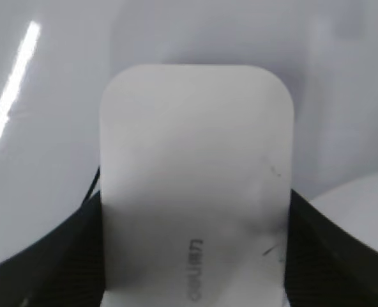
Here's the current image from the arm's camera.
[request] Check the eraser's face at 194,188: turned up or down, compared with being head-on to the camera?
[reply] Down.
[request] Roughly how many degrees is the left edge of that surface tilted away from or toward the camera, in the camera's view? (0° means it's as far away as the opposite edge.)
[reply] 0°.
